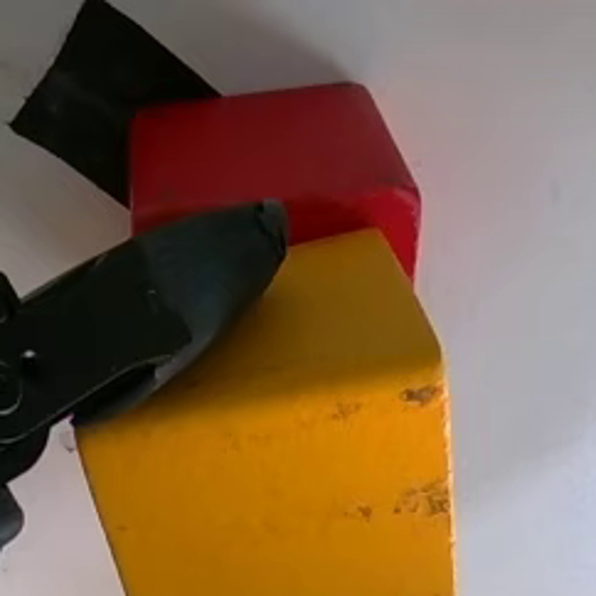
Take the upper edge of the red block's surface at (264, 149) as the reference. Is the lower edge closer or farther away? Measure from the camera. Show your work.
Normal (right, down, forward): (-0.01, -0.88, -0.48)
Result: Closer
